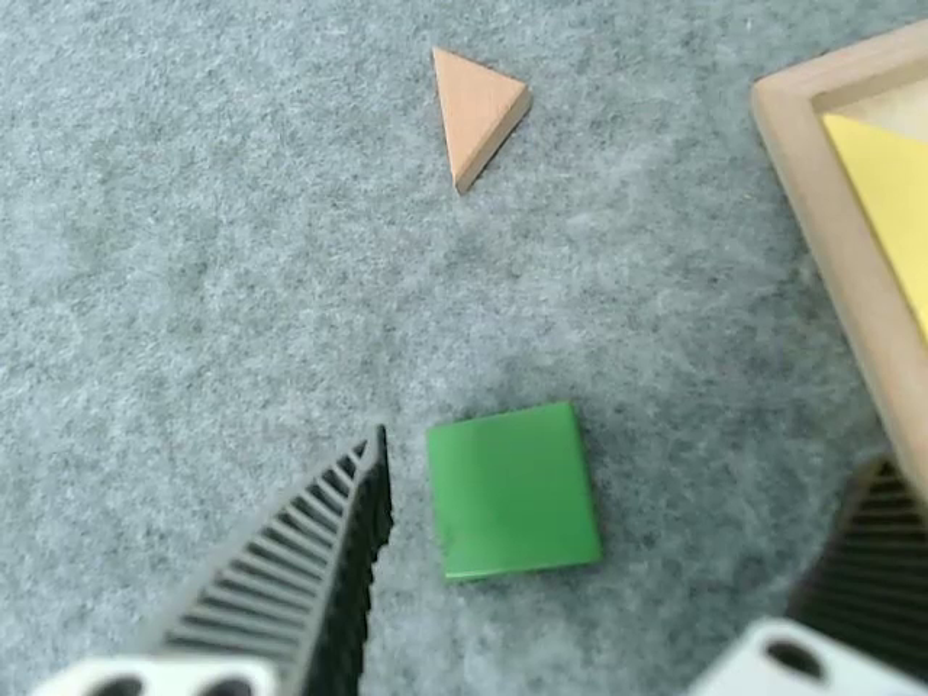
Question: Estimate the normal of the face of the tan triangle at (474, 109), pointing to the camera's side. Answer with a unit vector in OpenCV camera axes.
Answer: (-0.34, -0.24, -0.91)

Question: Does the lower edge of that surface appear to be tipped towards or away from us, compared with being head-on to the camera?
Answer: Towards us.

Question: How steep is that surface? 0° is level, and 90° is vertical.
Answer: 3°.

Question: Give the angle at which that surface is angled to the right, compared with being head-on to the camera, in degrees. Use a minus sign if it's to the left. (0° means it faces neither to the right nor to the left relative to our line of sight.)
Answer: -22

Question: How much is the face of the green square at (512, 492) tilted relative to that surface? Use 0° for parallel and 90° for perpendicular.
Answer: 3°.

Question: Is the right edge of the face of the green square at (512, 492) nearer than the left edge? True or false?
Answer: True.

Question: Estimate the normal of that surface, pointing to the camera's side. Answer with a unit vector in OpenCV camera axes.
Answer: (-0.29, -0.24, -0.93)

